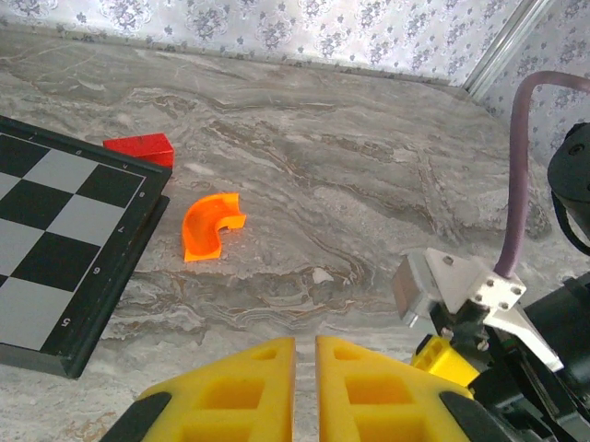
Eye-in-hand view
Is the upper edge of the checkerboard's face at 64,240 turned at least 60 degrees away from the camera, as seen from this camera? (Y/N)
N

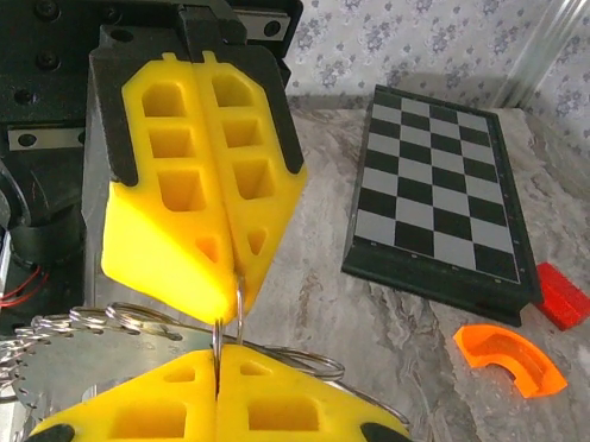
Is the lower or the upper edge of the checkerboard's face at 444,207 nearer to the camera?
The lower edge.

